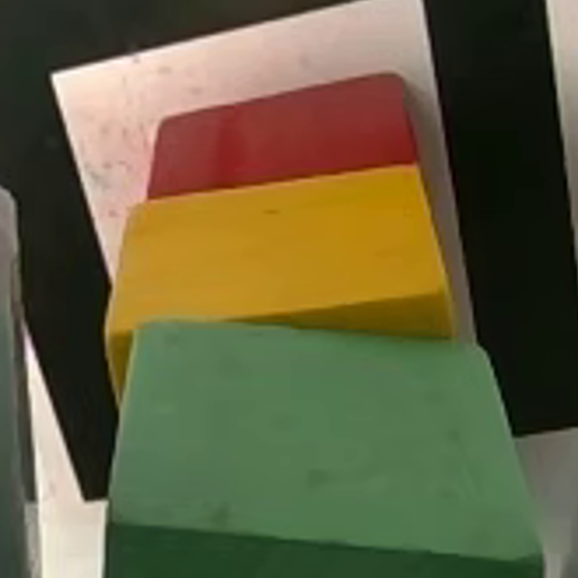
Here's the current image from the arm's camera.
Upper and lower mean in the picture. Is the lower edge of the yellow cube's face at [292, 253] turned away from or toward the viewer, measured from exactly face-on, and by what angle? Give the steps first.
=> Normal (right, down, forward): [-0.11, -0.87, -0.47]
Result: 63 deg toward.
